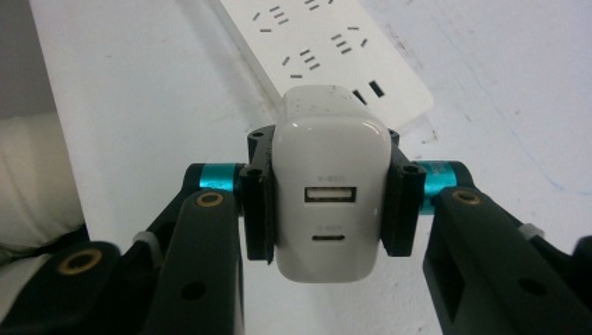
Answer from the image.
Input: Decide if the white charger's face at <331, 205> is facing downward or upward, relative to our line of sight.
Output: down
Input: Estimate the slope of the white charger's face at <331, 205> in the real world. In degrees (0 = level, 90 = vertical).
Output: 38 deg
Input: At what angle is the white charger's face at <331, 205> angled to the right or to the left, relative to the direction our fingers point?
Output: 0 deg
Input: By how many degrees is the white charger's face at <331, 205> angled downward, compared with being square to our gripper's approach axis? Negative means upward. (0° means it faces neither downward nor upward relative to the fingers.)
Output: 3
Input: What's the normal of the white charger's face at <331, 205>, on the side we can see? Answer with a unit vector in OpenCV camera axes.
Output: (0.01, 0.37, -0.93)
